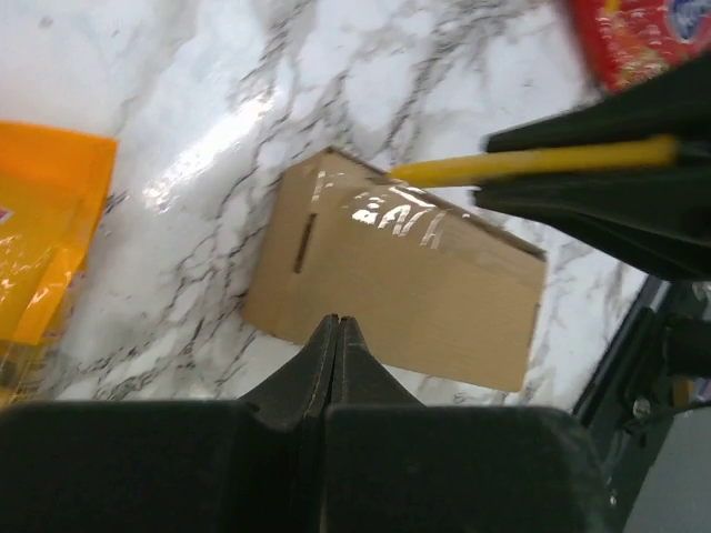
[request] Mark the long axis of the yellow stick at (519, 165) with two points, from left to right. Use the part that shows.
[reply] (390, 179) and (678, 148)
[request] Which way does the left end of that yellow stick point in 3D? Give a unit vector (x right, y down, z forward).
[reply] x=-0.65, y=-0.07, z=0.76
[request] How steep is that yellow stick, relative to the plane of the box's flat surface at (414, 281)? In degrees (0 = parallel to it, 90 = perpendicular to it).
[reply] 79°
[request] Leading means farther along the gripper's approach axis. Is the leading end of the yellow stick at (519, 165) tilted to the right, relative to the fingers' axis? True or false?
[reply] false
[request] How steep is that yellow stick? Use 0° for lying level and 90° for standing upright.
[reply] 79°
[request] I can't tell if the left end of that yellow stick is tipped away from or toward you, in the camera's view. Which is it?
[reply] away from me
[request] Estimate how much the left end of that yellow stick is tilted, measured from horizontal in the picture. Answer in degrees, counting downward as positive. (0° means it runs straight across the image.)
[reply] 6
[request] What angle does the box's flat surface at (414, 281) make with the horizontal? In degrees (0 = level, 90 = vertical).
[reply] 4°
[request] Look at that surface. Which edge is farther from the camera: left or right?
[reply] the right edge
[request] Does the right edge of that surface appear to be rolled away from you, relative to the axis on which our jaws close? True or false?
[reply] true
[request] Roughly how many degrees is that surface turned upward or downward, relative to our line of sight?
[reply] 7° downward
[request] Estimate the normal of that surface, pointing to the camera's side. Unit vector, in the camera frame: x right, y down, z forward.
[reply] x=0.49, y=0.07, z=-0.87
